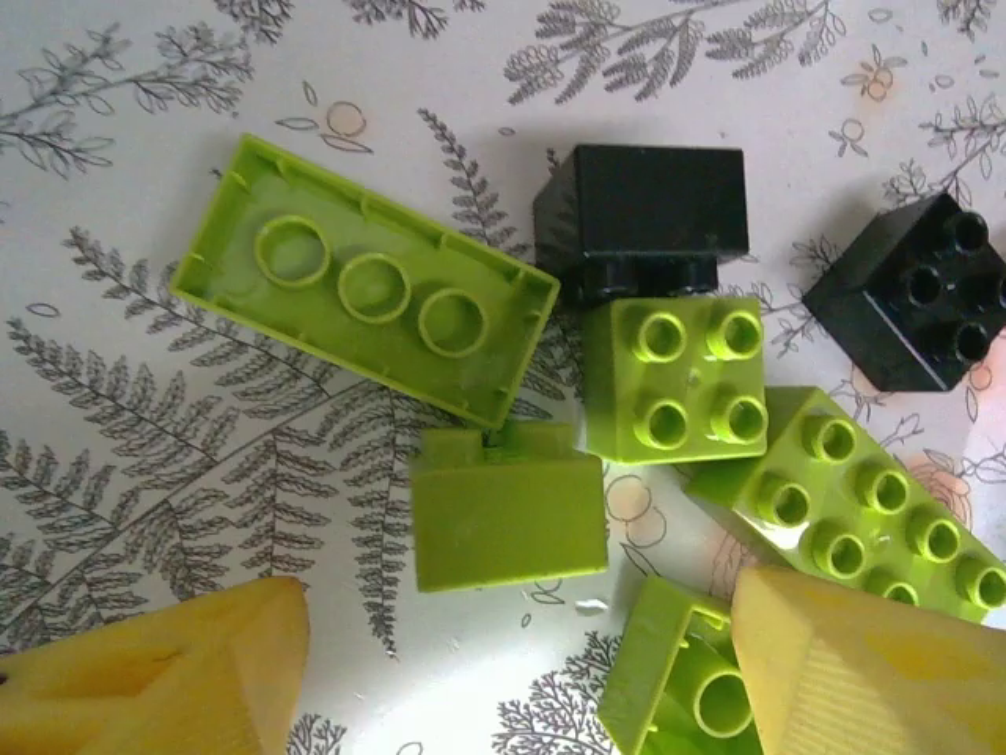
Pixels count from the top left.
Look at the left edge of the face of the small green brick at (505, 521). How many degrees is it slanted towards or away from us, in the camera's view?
10 degrees towards us

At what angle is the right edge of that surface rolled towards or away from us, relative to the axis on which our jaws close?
11 degrees away from us

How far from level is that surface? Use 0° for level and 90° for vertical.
1 degree

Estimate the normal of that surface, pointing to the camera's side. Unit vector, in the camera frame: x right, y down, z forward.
(0.17, -0.04, -0.98)

